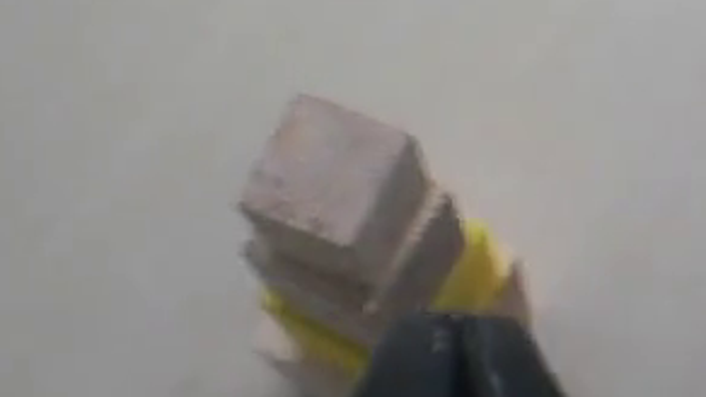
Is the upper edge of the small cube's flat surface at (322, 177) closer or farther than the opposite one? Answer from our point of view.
Farther.
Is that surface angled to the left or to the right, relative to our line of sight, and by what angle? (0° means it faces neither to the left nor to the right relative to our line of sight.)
13° left.
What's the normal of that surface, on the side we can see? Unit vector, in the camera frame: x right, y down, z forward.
(-0.19, -0.34, -0.92)
